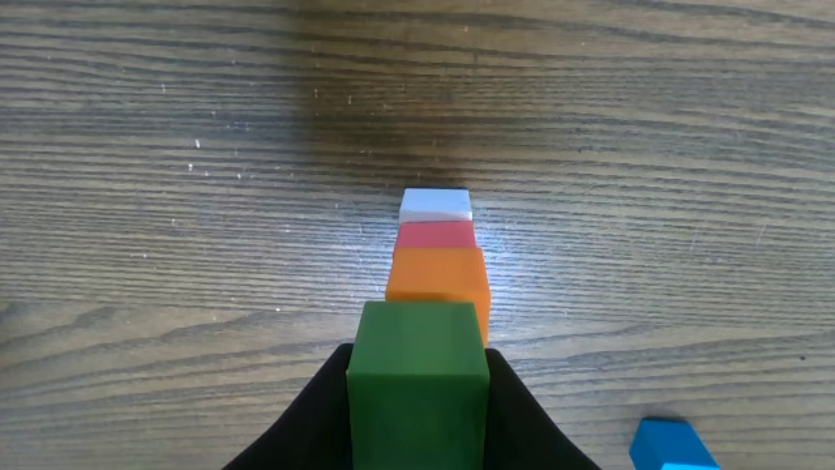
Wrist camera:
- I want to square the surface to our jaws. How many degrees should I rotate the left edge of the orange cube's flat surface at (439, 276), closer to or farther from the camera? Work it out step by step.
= Normal (right, down, forward): [-0.02, -0.88, -0.47]
Line between the fingertips: [1.00, 0.02, 0.00]
Result: Turn it closer to the camera by 2°
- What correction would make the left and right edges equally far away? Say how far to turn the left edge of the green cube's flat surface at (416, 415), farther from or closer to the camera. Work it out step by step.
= Normal (right, down, forward): [-0.02, 0.21, -0.98]
Result: Turn it closer to the camera by 1°
